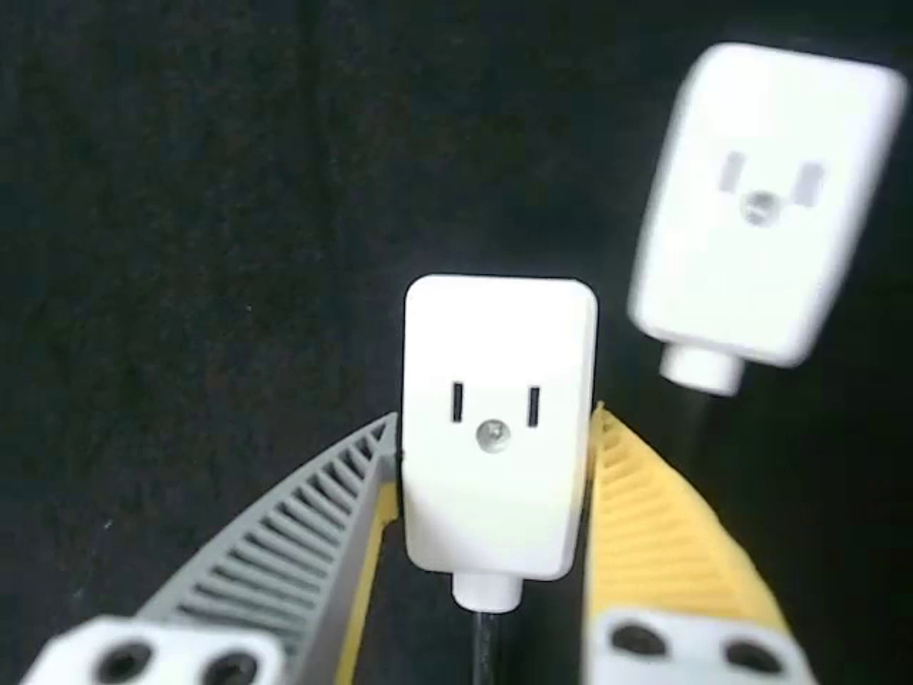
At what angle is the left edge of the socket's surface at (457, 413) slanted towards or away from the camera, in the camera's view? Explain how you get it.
Normal (right, down, forward): x=-0.12, y=0.04, z=-0.99
Result: 7 degrees away from the camera
